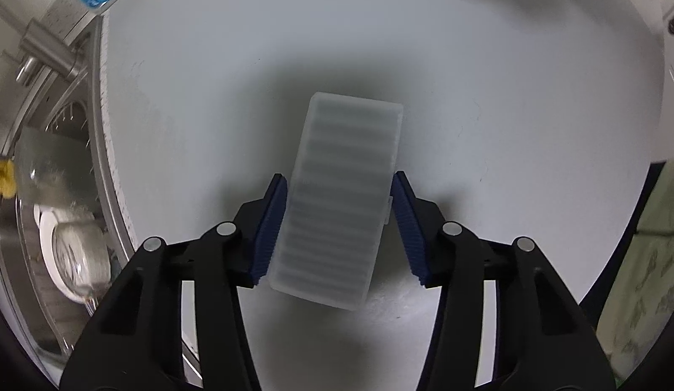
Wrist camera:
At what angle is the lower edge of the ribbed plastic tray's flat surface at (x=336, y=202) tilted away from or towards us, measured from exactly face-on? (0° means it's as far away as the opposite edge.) 2° away.
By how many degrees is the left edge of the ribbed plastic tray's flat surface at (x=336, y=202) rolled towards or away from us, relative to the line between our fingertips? 8° away.
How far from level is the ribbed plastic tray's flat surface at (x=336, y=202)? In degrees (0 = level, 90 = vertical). 4°.
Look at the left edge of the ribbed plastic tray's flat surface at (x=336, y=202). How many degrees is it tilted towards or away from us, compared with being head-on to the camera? 7° away.
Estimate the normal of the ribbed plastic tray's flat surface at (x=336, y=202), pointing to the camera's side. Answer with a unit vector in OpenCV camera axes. (-0.12, 0.00, -0.99)
